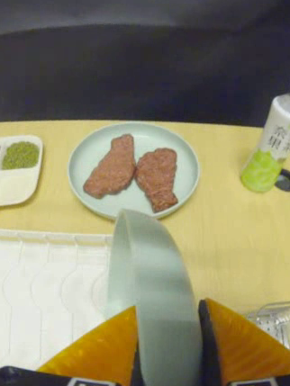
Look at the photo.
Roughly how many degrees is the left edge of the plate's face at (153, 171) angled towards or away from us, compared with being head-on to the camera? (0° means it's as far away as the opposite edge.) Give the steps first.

Normal (right, down, forward): (0.02, -0.60, -0.80)
Result: 3° towards.

